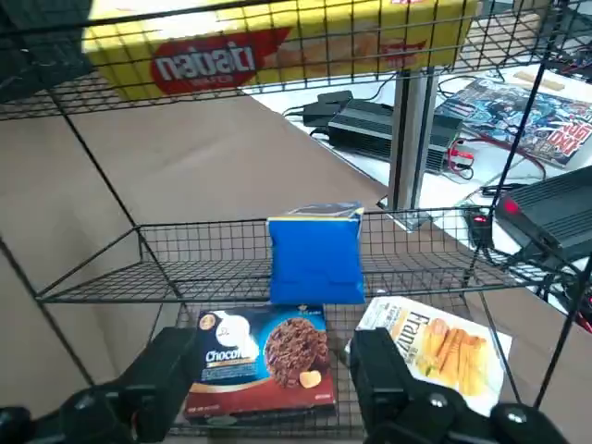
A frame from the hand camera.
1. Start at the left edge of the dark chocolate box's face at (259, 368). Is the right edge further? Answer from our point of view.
no
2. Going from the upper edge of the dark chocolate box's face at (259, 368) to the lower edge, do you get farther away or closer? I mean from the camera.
closer
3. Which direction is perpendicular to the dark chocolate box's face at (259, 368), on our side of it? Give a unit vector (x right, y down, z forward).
(-0.11, -0.70, -0.70)
